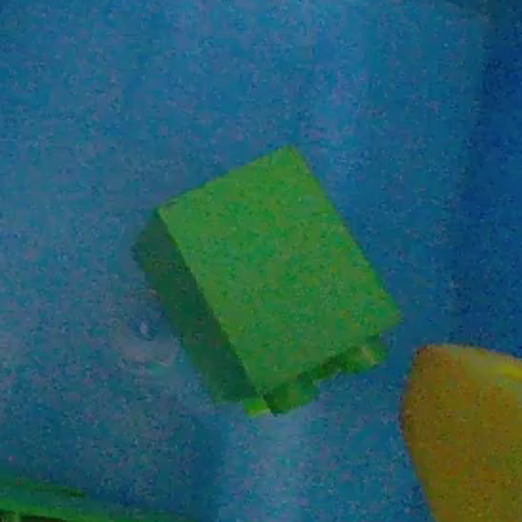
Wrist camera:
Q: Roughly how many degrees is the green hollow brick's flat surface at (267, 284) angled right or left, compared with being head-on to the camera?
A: 15 degrees right
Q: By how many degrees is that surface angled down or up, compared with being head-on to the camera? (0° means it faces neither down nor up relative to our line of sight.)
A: 13 degrees up
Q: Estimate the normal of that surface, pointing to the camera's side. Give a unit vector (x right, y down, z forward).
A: [0.25, -0.24, -0.94]
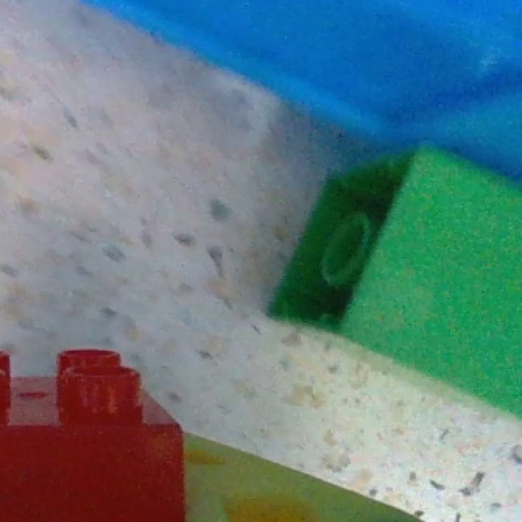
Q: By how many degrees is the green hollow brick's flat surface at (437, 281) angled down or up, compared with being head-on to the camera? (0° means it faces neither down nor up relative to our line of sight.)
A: 0 degrees
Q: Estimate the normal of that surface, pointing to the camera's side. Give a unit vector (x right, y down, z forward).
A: [0.31, -0.03, -0.95]
